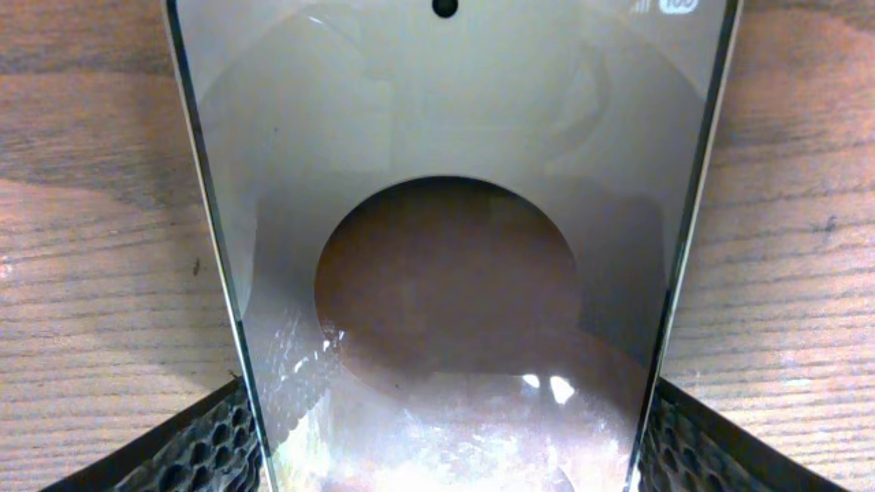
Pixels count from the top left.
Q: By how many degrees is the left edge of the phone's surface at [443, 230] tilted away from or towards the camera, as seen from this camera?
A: 0 degrees
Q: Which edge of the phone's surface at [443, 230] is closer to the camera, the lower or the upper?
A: upper
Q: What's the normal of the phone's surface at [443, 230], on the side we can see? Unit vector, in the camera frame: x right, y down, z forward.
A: [-0.02, 0.37, -0.93]
